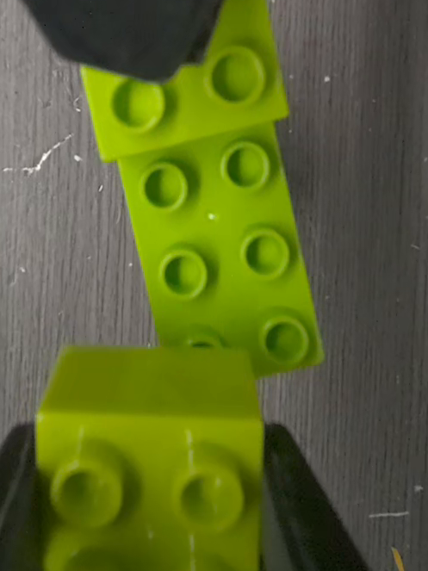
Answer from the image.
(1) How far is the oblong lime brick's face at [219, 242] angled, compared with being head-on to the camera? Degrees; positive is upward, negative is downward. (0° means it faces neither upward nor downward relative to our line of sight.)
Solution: -16
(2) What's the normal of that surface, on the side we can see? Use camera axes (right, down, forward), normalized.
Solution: (0.07, 0.34, -0.94)
